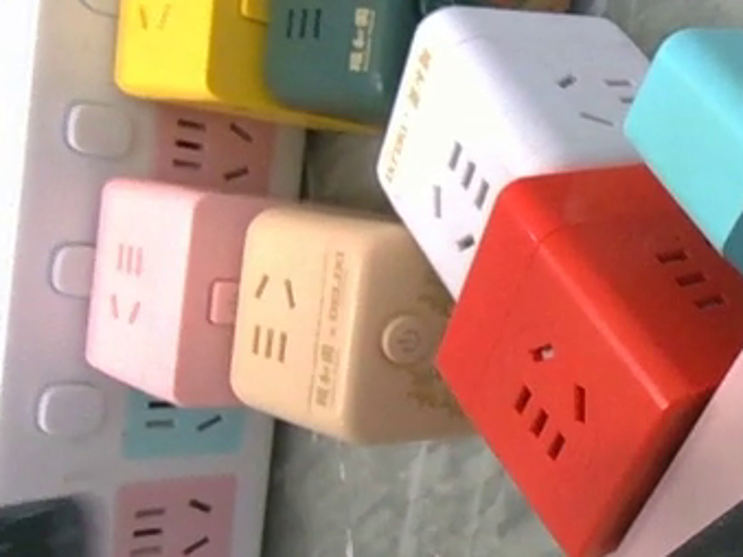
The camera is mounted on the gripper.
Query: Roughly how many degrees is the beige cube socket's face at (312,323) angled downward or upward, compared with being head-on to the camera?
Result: 3° up
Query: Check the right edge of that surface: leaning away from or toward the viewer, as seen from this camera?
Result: toward
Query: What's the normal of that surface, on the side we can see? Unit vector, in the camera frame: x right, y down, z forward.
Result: x=-0.83, y=-0.05, z=-0.55
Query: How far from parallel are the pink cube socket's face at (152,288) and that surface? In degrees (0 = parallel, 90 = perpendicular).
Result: 2°
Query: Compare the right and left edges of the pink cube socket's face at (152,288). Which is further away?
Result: left
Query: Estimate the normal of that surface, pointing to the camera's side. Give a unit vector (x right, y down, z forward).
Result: x=-0.85, y=-0.05, z=-0.52
